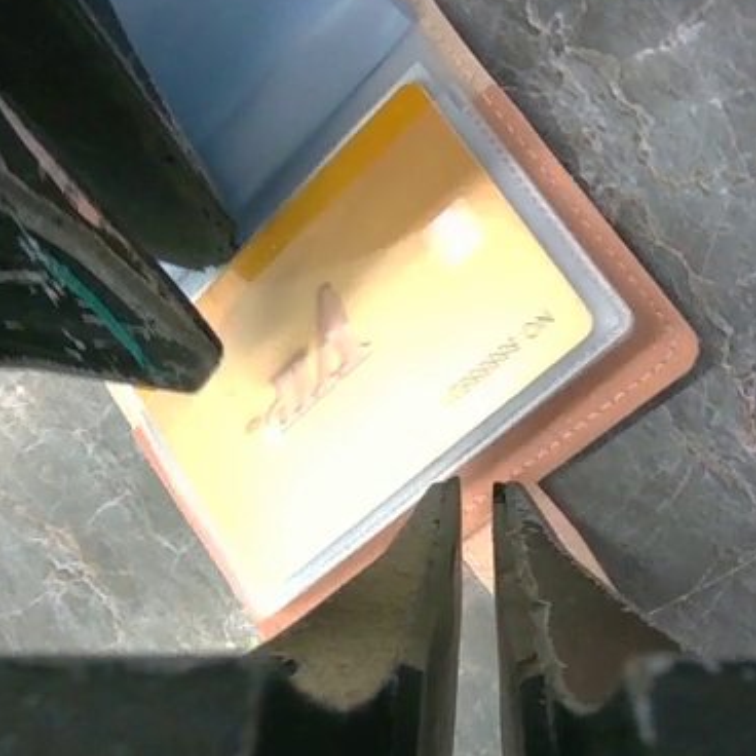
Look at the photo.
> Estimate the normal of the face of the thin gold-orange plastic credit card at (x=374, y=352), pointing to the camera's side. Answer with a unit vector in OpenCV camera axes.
[-0.40, 0.12, -0.91]
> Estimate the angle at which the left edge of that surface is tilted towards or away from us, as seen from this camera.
24° away
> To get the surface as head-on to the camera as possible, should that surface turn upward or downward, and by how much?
turn it 6° up
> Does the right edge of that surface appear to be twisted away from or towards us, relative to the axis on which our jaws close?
towards
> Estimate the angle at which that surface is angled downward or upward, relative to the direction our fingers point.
42° up
